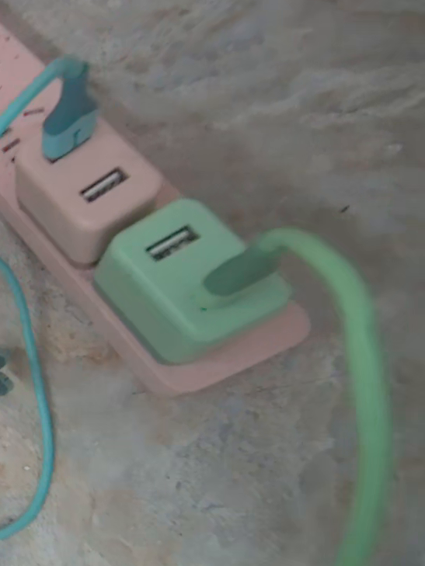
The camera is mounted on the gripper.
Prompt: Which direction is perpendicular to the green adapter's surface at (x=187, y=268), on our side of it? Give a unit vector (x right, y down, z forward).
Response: [0.23, -0.24, -0.94]

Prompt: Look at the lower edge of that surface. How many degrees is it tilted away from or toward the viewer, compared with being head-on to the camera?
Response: 15 degrees toward.

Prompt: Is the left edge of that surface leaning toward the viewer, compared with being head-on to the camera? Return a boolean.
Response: True

